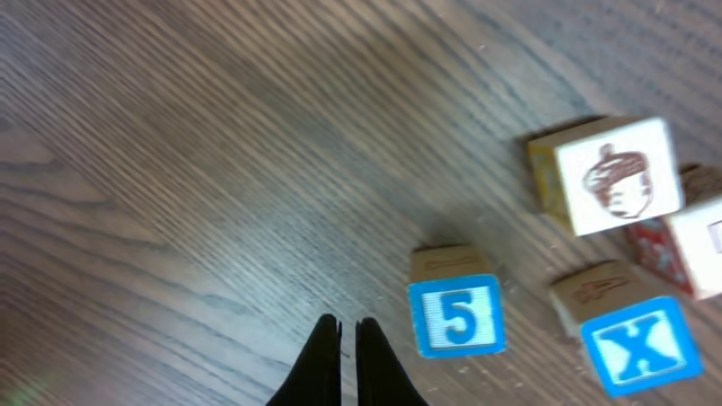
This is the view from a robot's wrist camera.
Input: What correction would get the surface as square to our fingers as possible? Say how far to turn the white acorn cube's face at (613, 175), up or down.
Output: Turn it down by 12°
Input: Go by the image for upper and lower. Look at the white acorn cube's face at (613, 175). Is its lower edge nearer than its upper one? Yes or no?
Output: No
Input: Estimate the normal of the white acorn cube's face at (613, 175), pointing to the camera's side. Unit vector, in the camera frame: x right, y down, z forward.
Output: x=-0.13, y=0.22, z=-0.97
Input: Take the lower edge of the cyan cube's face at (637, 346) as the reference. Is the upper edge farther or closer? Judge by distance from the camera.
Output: Closer
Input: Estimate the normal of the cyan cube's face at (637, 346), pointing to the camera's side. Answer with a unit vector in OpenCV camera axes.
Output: x=-0.14, y=0.22, z=-0.97
